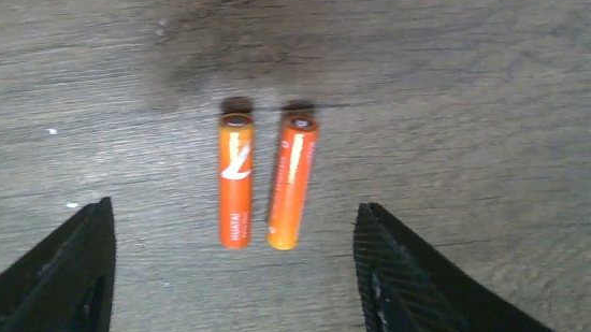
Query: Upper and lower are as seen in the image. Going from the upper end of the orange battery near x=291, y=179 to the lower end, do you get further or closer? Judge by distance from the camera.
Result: further
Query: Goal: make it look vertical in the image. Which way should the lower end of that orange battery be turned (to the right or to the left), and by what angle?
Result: turn it right by 10 degrees
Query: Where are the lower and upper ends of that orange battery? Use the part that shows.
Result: x=279, y=249 and x=303, y=114
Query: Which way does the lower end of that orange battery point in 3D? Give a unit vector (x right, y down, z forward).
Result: (-0.16, 0.81, 0.56)
